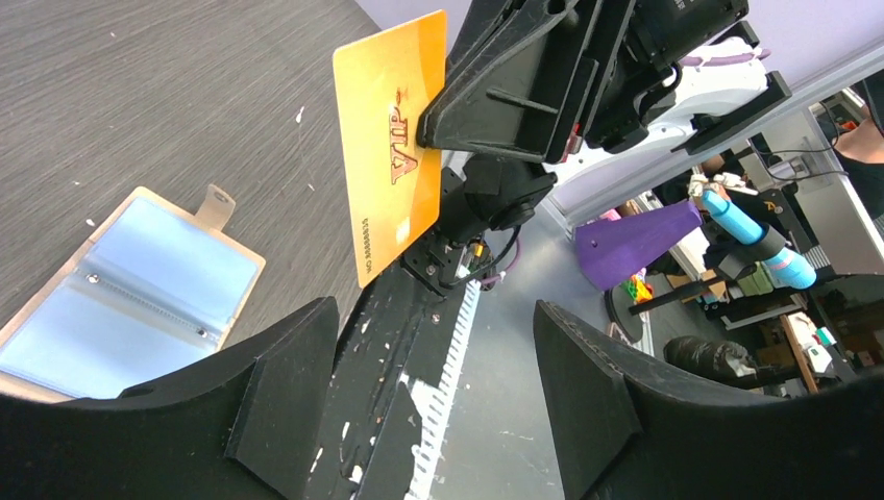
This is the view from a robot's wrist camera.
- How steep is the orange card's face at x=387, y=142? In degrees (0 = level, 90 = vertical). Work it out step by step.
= Normal (right, down, forward): (0.86, 0.32, -0.40)
Up: (0.69, -0.43, -0.58)
Result: 46°.
